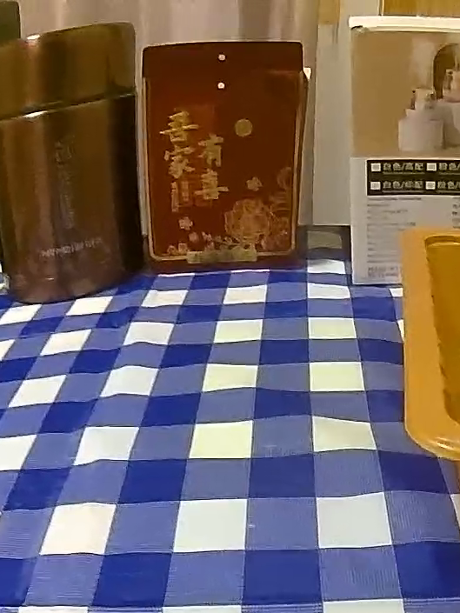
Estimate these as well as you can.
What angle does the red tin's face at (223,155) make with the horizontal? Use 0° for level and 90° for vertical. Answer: 90°
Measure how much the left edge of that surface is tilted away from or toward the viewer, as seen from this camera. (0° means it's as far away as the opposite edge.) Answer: Away by 6°
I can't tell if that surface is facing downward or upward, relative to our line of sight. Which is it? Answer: Down
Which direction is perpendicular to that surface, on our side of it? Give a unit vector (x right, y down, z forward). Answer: (-0.07, 0.41, -0.91)
